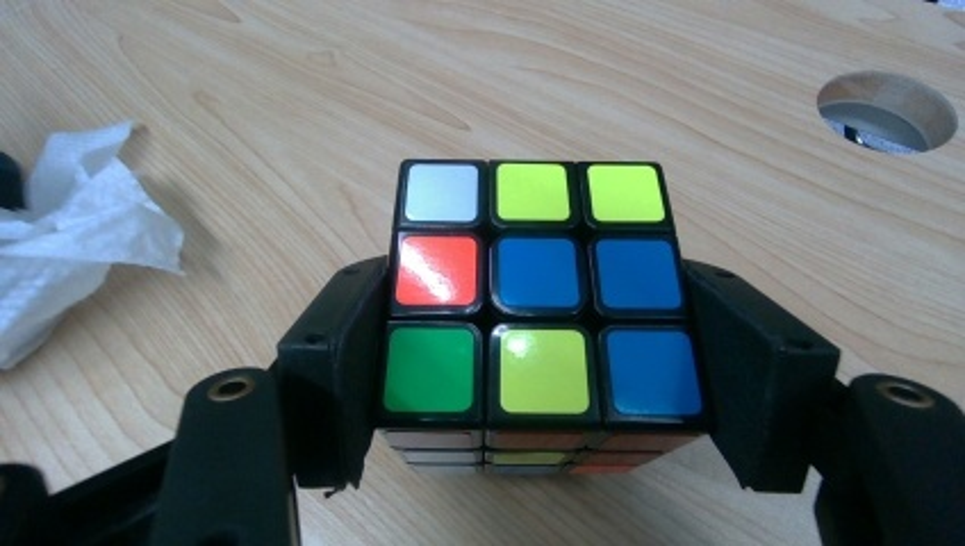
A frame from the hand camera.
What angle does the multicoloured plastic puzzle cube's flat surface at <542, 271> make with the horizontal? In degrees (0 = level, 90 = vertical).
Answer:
7 deg
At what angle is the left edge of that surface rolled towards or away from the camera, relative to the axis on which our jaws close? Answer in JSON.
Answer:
{"direction": "away", "degrees": 1}
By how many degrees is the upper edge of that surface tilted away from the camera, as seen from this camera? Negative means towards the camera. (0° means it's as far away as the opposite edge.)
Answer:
27
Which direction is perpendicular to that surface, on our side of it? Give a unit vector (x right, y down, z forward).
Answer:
(-0.01, -0.45, -0.89)
